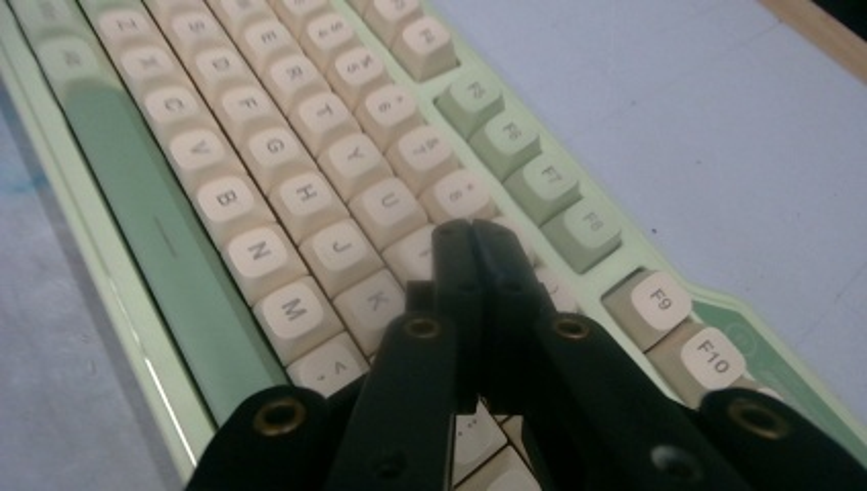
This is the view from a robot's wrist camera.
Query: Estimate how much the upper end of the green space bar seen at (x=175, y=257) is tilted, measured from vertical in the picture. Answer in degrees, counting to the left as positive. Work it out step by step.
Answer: Ends: upper (x=83, y=88); lower (x=255, y=401)
Result: 29
